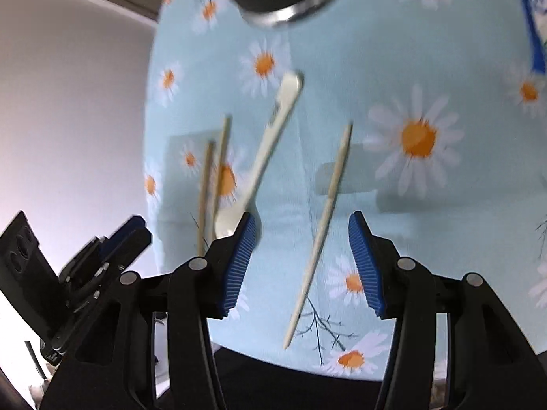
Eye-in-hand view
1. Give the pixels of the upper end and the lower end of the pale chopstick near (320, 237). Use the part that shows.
(349, 122) and (284, 348)
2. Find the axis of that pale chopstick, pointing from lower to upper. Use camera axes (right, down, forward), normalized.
[0.22, -0.94, -0.26]
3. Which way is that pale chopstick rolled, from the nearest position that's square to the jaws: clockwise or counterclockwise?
clockwise
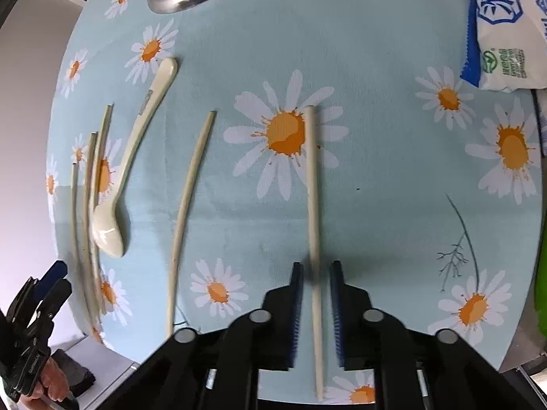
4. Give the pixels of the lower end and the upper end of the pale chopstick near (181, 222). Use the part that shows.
(169, 337) and (212, 110)
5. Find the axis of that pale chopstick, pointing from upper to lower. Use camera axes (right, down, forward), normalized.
[-0.30, 0.93, 0.19]
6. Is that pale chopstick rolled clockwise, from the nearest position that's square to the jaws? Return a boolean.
true
